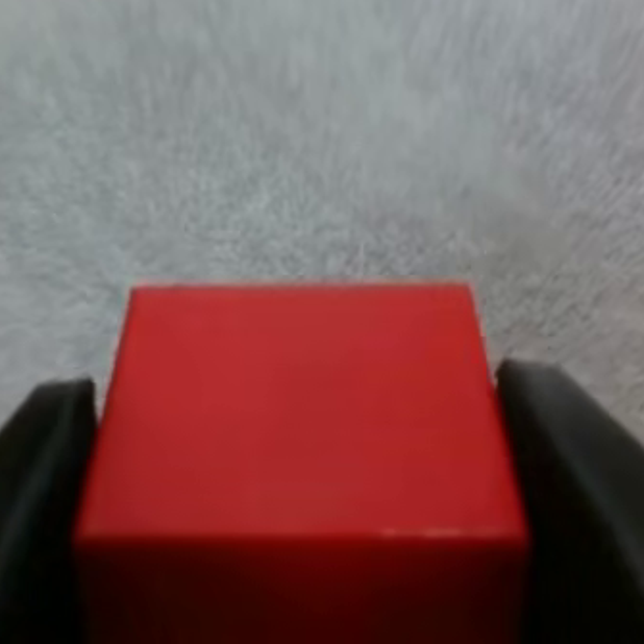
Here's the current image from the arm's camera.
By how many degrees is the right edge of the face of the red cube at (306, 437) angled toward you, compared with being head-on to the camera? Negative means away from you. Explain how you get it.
Normal (right, down, forward): (0.02, -0.84, -0.55)
Result: -1
